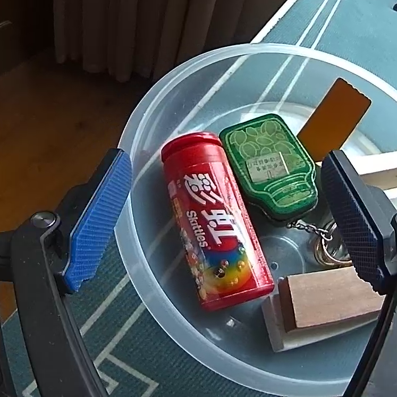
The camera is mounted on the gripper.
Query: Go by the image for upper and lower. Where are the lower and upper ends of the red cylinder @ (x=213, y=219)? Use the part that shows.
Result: (x=239, y=303) and (x=189, y=133)
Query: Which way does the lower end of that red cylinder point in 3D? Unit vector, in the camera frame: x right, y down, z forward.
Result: x=0.23, y=0.90, z=-0.36
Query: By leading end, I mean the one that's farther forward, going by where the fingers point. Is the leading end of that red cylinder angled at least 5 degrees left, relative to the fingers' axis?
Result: yes
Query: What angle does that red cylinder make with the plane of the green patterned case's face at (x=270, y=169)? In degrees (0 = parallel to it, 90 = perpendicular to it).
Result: 6 degrees
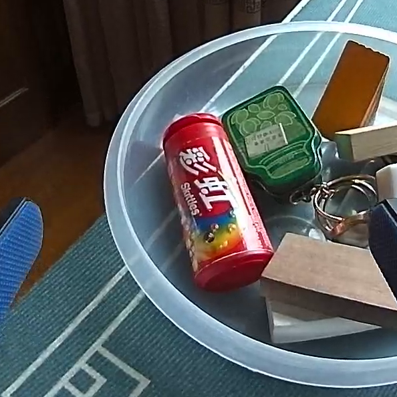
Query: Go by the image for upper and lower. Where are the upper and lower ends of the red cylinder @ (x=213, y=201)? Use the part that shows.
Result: (x=188, y=115) and (x=239, y=287)
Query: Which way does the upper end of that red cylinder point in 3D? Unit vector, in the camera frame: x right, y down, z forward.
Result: x=-0.20, y=-0.79, z=0.58
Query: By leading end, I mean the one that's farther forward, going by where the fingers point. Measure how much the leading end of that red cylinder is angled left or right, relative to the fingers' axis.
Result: left by 13 degrees
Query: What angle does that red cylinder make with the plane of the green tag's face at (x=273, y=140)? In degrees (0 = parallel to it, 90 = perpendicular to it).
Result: 4 degrees
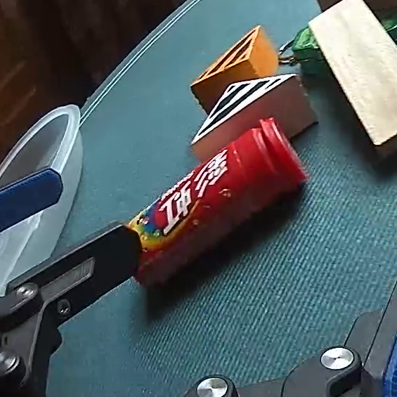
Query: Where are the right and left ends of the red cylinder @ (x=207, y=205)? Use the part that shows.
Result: (x=290, y=145) and (x=129, y=269)
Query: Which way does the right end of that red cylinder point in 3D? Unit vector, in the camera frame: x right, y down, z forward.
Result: x=0.78, y=-0.55, z=-0.29
